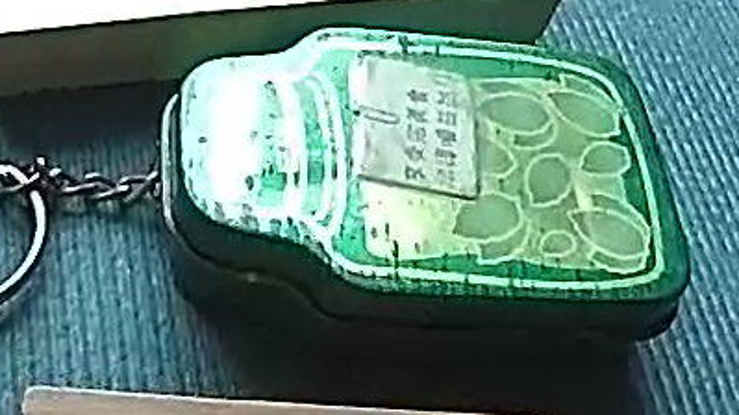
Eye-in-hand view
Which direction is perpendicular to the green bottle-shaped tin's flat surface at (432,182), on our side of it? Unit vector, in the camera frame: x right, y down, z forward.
[0.25, -0.56, -0.79]

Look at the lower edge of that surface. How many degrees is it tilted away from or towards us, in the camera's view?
37 deg towards us

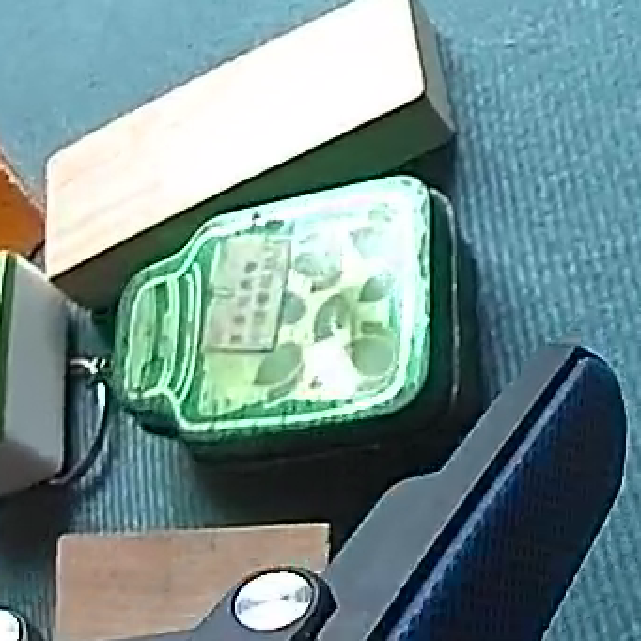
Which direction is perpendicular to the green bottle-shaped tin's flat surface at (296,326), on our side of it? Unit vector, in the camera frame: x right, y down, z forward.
[-0.50, -0.41, -0.76]

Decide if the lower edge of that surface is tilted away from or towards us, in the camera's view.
towards us

